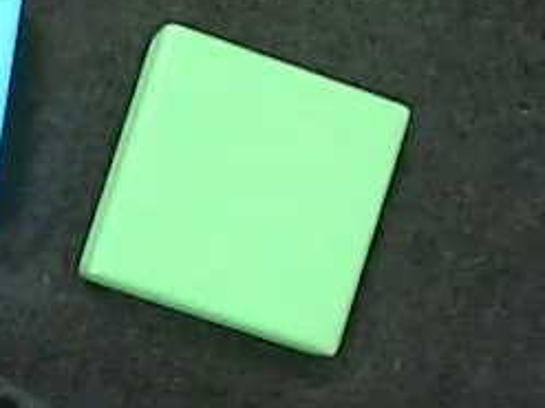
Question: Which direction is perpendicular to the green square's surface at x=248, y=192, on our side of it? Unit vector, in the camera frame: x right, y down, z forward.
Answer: [0.33, -0.12, -0.94]

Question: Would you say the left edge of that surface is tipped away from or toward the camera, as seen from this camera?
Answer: Toward

